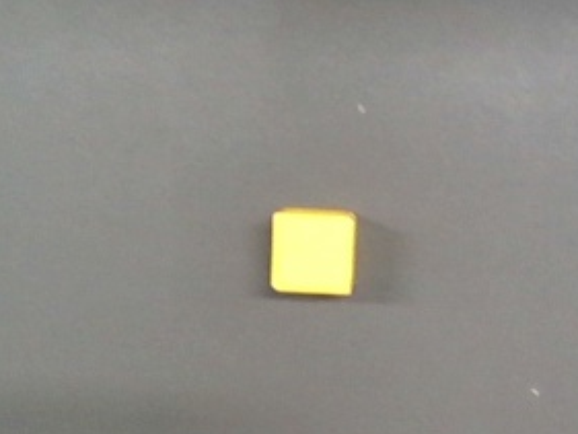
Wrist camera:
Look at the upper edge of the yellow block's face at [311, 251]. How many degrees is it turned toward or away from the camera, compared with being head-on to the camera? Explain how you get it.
Normal (right, down, forward): [-0.10, 0.02, -0.99]
Result: Toward by 4 deg
